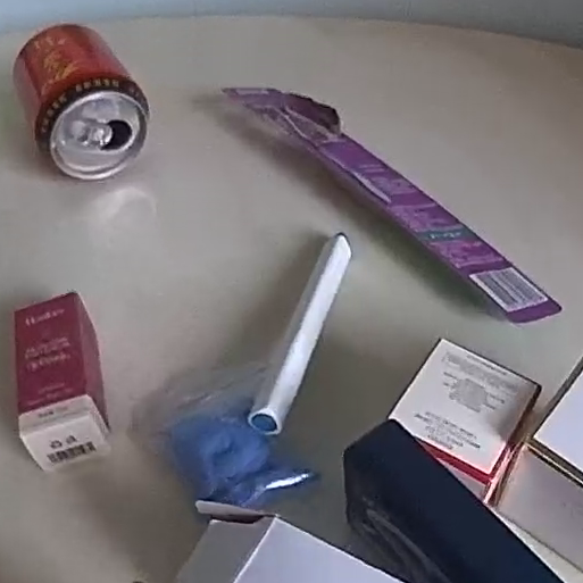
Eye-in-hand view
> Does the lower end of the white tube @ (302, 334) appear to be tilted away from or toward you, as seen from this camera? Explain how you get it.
Ends: lower (261, 434); upper (344, 235)
Axis, upper to lower (right, down, forward): [-0.28, 0.61, -0.74]
Result: Toward
